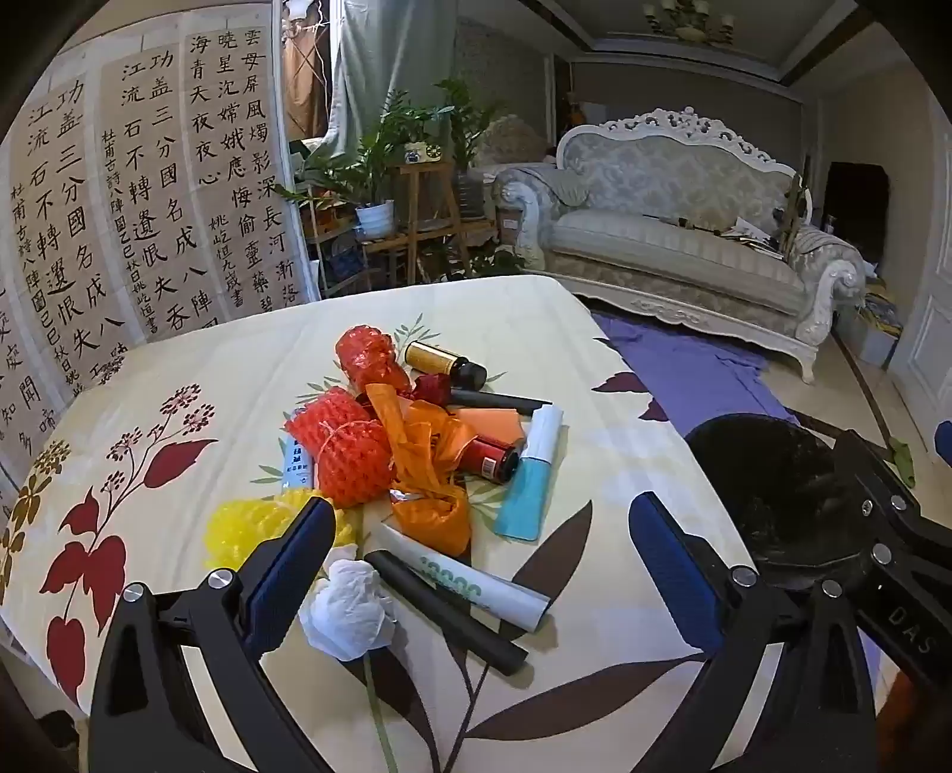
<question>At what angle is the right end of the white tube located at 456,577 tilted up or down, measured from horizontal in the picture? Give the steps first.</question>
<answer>Ends: right 542,618; left 373,529
Result: down by 28 degrees</answer>
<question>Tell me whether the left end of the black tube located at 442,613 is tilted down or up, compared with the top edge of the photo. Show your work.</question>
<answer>Ends: left 369,550; right 520,668
Result: up</answer>
